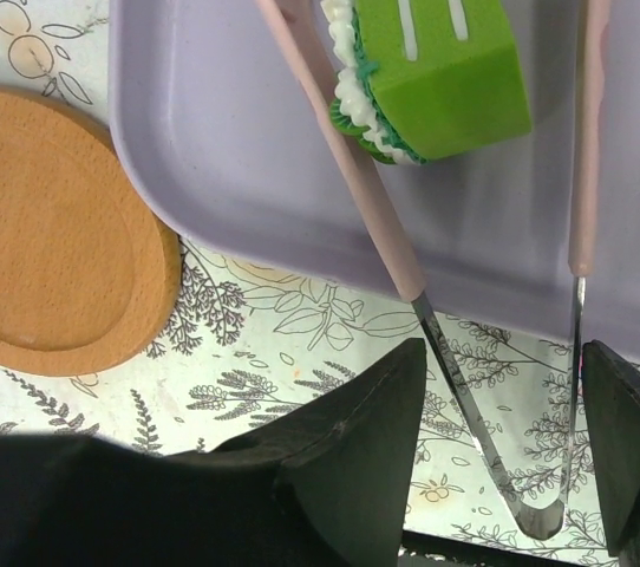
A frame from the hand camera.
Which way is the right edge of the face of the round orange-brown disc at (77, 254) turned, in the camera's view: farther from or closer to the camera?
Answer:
Closer.
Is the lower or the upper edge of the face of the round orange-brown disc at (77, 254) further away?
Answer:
Lower.
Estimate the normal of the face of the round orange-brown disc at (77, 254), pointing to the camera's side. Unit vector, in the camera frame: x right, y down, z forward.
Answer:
[-0.35, 0.30, -0.89]
